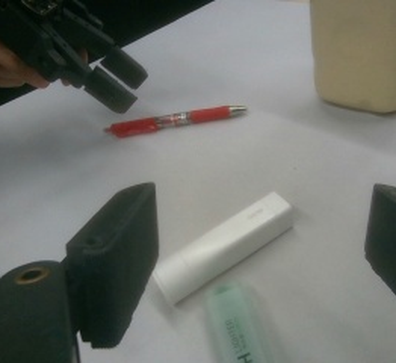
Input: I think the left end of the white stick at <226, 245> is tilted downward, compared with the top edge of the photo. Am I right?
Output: Yes.
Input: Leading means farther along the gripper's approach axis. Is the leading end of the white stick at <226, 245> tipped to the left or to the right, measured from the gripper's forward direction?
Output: To the right.
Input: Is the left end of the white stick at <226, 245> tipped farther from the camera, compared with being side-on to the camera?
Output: No.
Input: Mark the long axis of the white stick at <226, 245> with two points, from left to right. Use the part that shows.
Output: <159, 288> and <289, 204>
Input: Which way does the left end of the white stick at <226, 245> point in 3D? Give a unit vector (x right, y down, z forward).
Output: x=-0.85, y=0.48, z=-0.21
